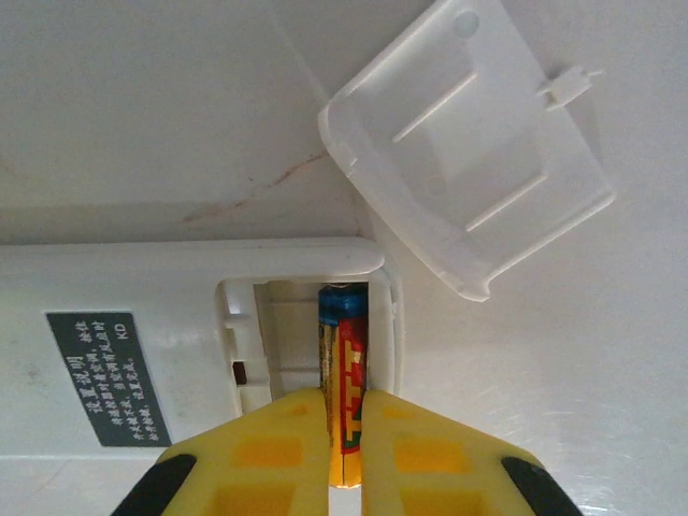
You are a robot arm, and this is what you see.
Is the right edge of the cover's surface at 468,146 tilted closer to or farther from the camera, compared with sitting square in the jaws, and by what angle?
Closer to the camera by 2 deg.
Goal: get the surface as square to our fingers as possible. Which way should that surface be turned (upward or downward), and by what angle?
Turn it upward by 3 deg.
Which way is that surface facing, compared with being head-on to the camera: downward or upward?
Downward.
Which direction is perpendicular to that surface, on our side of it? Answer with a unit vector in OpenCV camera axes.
[-0.04, 0.50, -0.87]
